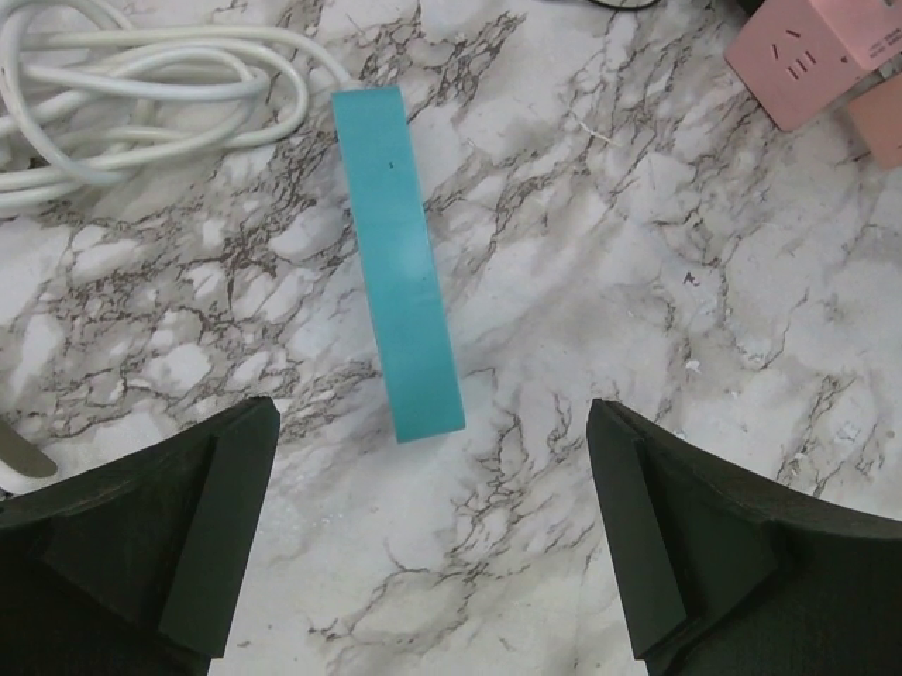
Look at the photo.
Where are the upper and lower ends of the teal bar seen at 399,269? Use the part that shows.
360,88 and 434,435
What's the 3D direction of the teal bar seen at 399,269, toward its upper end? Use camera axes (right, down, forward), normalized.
(-0.21, -0.98, 0.06)
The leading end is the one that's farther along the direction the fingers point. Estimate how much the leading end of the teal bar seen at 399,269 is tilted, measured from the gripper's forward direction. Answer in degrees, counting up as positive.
37
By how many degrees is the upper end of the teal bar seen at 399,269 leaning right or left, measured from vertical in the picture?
left by 12°
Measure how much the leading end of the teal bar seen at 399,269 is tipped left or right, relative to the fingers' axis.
left by 15°
